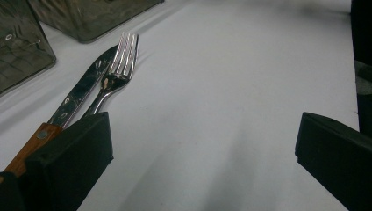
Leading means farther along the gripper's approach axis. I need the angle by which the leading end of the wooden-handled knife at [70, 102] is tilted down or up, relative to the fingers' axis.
Up by 28 deg.
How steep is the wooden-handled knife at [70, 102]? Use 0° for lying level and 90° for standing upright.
4 deg.
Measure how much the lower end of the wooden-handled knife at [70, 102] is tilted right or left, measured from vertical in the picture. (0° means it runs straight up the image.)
Left by 39 deg.
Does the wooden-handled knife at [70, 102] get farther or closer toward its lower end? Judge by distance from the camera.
Closer.
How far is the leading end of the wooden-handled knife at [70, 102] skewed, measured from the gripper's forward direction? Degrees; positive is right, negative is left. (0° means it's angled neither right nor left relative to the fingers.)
10
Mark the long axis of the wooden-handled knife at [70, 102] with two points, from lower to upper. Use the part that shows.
[11, 174] and [116, 45]
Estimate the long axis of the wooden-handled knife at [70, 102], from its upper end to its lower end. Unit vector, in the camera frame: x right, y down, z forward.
(-0.16, 0.71, -0.69)
